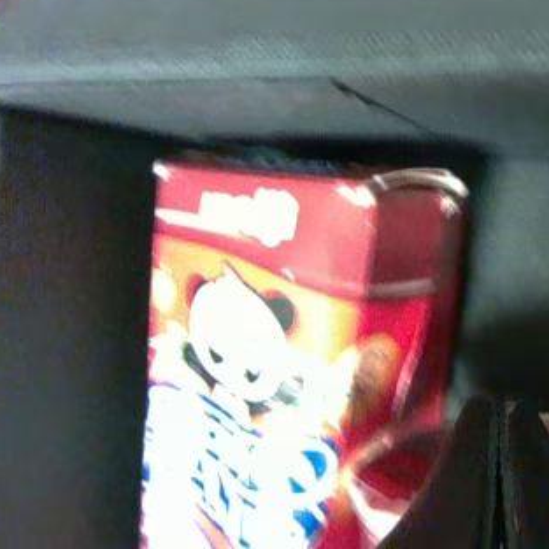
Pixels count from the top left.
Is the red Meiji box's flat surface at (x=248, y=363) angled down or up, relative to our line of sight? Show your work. Normal (right, down, forward): [-0.67, 0.07, -0.74]
Result: down
